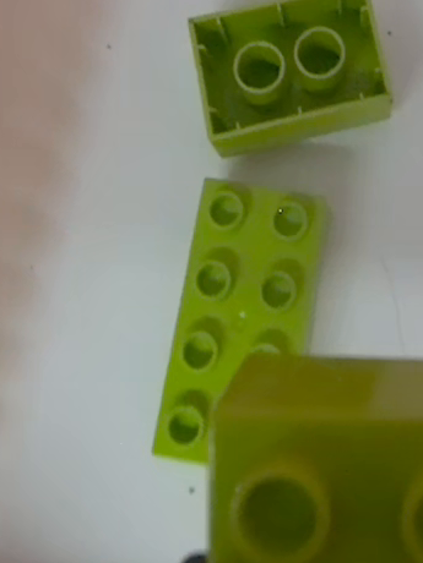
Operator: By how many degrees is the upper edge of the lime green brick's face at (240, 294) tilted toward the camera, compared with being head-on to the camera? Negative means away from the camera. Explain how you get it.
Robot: Normal (right, down, forward): [-0.20, -0.09, -0.97]
Result: -4
